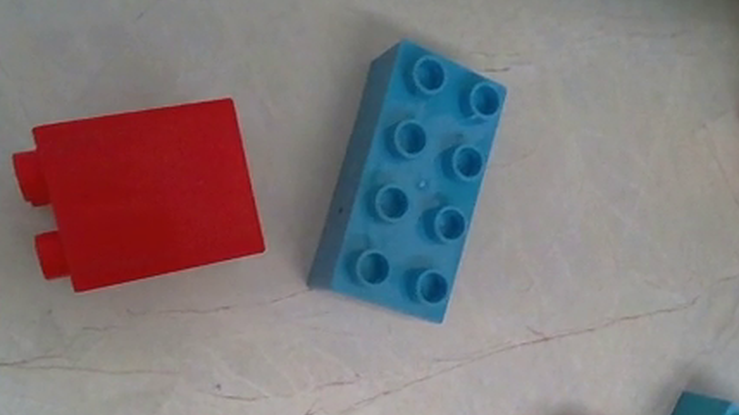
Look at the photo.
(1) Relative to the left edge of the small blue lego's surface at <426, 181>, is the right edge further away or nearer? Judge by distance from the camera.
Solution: Further away
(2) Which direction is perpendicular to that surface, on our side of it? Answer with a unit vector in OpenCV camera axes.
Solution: x=0.36, y=-0.09, z=-0.93
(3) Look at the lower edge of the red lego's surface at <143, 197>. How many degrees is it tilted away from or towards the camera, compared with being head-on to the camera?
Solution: 4 deg towards the camera
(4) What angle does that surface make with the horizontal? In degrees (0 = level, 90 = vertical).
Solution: 1 deg
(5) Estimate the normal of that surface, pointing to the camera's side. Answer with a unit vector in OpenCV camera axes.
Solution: x=0.36, y=-0.05, z=-0.93
